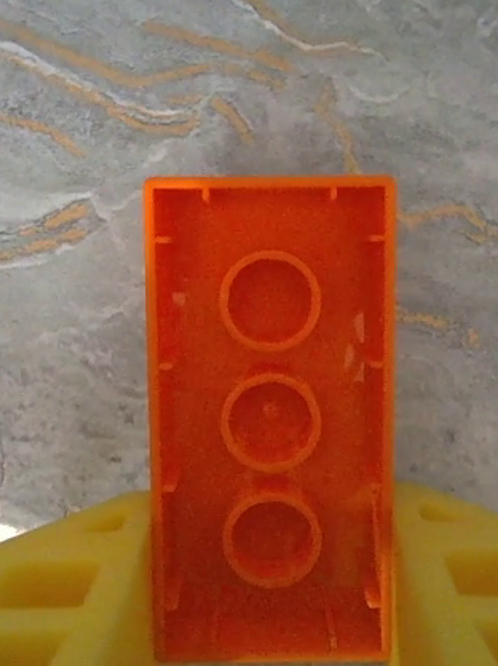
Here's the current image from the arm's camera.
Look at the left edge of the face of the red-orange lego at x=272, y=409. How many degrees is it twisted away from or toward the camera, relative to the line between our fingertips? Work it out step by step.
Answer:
Normal (right, down, forward): x=-0.02, y=0.14, z=-0.99
Line between the fingertips: x=1.00, y=-0.02, z=-0.03
Result: toward the camera by 1 degree
